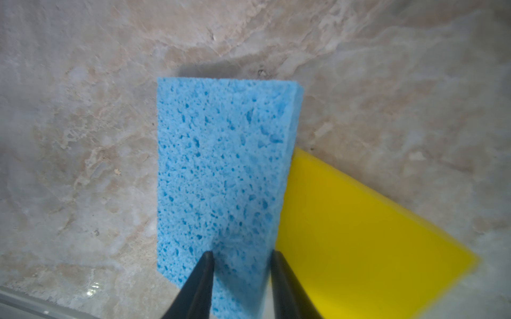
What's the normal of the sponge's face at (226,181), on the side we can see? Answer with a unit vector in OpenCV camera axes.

x=-0.42, y=0.15, z=-0.90

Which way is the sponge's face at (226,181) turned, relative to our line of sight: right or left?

left

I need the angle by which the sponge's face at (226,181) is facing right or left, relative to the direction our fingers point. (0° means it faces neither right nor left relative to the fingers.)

left by 31°

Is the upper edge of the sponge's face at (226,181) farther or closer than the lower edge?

closer

